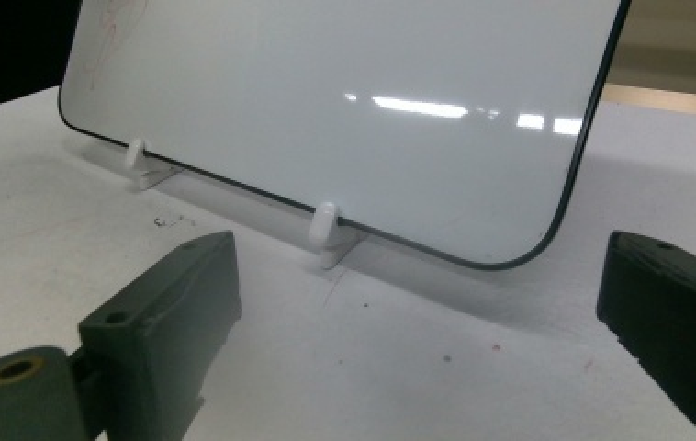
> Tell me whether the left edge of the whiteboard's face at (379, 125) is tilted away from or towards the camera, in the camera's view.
away from the camera
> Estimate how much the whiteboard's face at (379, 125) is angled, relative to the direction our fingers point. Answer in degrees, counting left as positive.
27
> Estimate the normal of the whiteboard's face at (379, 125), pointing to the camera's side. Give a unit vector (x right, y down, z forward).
x=-0.50, y=-0.06, z=-0.86
